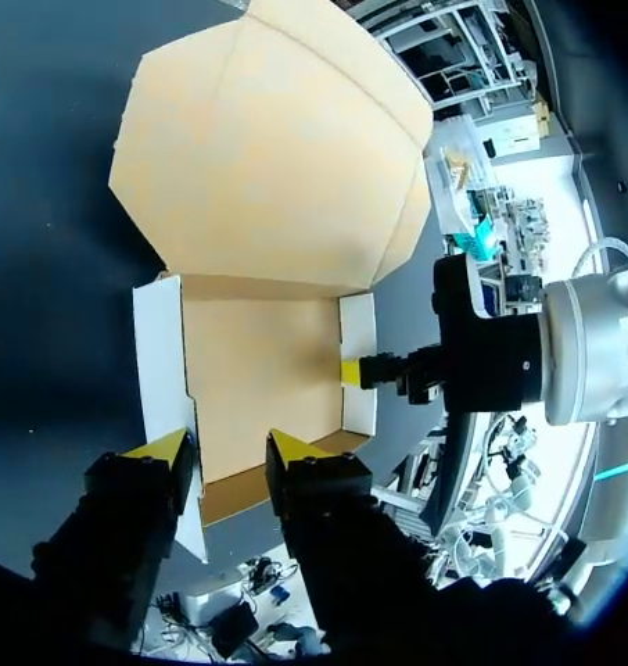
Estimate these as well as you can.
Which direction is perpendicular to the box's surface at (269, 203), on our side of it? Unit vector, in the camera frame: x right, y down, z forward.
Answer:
[0.61, 0.67, -0.44]
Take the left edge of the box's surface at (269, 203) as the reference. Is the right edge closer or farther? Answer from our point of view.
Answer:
farther
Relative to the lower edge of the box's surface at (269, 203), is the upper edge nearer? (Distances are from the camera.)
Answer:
yes
